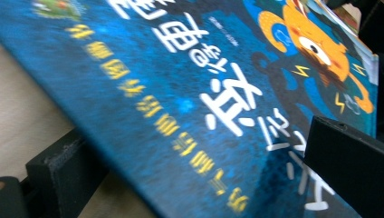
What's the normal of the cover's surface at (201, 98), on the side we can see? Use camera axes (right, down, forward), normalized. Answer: x=0.40, y=-0.43, z=-0.81
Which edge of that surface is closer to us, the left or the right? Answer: left
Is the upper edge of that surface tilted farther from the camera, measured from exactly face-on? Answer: yes
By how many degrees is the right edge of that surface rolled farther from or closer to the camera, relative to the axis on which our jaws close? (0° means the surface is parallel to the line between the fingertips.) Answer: 24° farther
